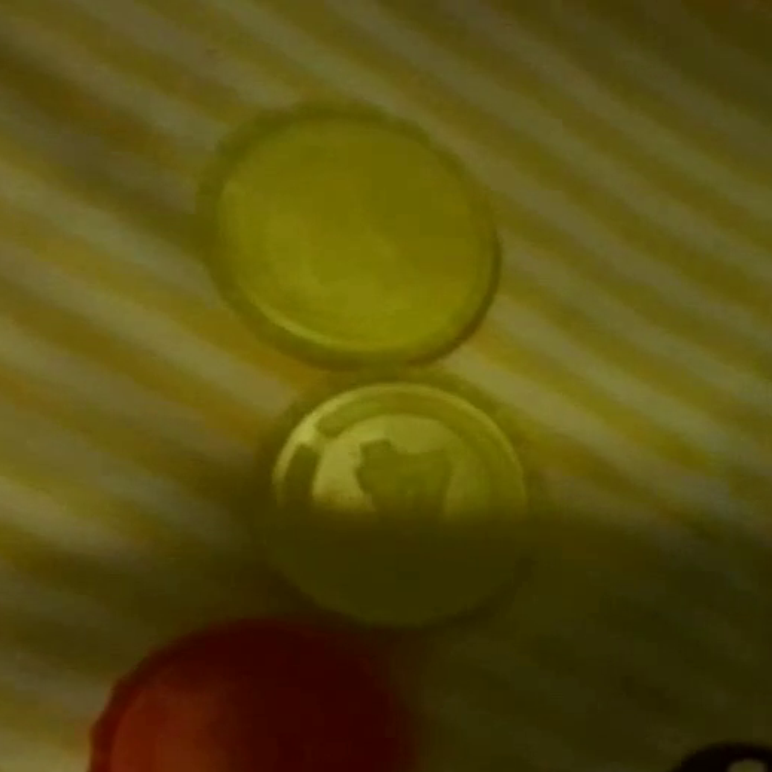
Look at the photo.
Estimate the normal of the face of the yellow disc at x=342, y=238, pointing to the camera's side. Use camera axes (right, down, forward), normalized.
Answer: [-0.06, -0.14, -0.99]
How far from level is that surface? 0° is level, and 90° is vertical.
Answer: 4°.
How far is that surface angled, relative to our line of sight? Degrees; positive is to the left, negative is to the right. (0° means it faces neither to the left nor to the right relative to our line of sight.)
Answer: 5
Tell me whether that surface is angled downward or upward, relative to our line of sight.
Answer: Up.
